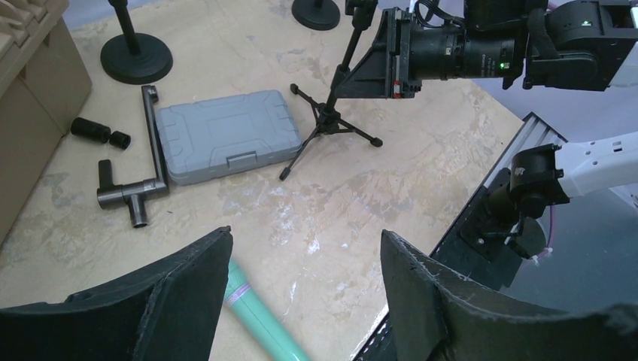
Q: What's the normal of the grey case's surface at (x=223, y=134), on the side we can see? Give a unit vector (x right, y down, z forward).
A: [0.22, -0.45, -0.87]
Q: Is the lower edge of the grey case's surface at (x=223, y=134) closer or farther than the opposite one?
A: Closer
